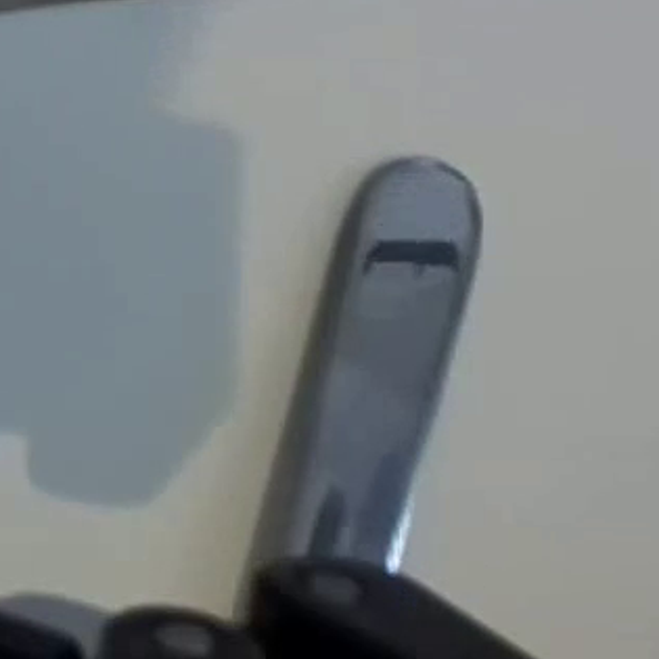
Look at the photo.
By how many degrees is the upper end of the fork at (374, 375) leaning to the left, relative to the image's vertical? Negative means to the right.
-15
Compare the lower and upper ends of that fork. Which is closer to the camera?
Lower
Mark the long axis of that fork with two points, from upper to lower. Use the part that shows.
(433, 158) and (316, 584)
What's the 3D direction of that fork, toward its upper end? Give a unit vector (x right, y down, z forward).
(0.21, -0.96, 0.19)
